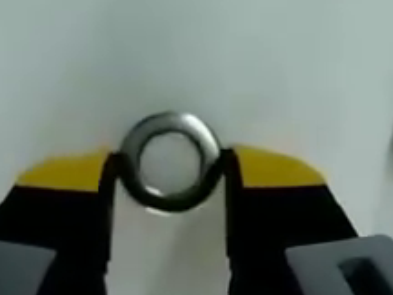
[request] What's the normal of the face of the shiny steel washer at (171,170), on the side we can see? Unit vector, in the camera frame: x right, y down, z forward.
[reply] x=0.07, y=0.00, z=-1.00
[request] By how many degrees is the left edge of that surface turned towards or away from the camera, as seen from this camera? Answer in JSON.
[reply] {"direction": "towards", "degrees": 1}
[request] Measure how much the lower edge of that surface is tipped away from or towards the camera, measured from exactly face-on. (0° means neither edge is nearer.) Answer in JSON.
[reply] {"direction": "away", "degrees": 3}
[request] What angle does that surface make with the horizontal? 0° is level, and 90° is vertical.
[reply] 1°
